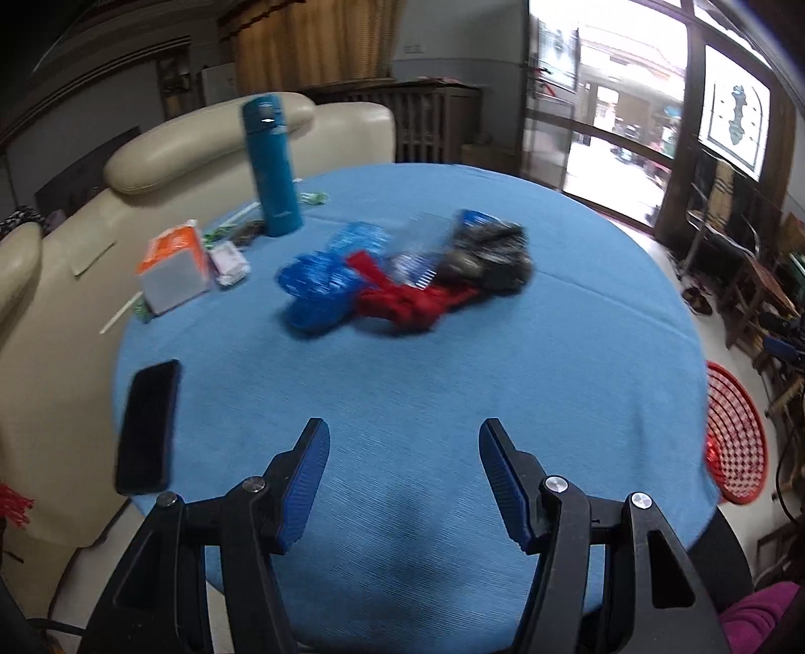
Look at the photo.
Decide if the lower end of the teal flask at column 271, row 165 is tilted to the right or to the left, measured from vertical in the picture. Right.
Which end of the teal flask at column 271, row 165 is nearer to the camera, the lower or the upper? Upper.
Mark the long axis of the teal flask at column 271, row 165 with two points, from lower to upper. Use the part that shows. column 286, row 235 and column 259, row 95
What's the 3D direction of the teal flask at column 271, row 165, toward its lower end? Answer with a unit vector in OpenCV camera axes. [0.01, 0.71, 0.71]
